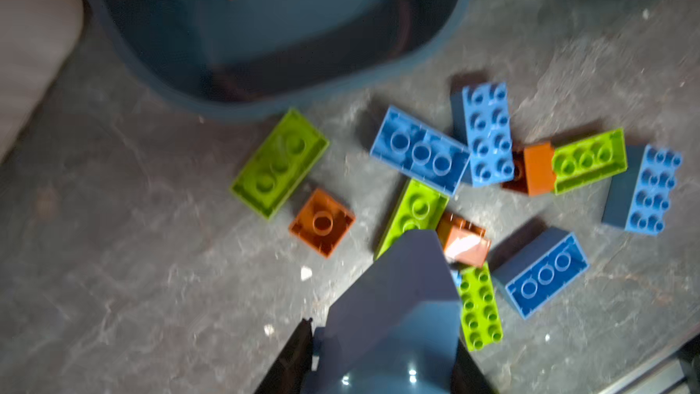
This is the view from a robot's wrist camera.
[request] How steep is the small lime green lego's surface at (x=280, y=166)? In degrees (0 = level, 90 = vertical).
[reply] 2°
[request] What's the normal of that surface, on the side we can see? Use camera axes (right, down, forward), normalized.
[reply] (0.09, 0.17, -0.98)
